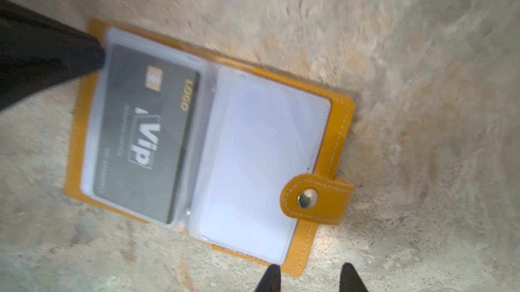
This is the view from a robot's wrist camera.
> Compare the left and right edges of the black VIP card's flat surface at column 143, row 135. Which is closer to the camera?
right
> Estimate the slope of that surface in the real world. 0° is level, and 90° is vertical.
1 degree
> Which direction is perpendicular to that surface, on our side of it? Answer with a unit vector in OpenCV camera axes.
[-0.32, 0.13, -0.94]
